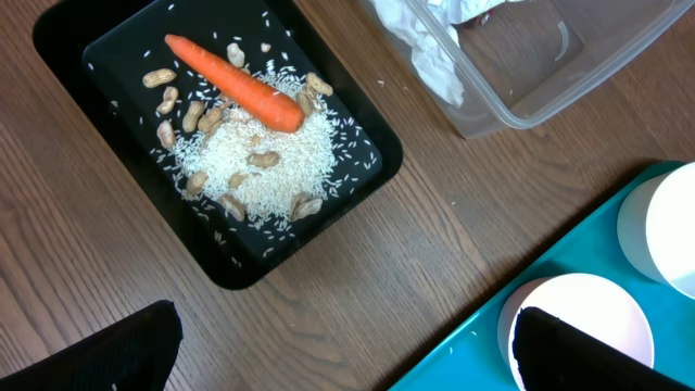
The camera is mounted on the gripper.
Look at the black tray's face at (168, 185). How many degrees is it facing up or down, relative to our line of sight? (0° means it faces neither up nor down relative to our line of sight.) up by 5 deg
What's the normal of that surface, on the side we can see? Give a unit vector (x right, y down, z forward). (0.06, -0.06, -1.00)
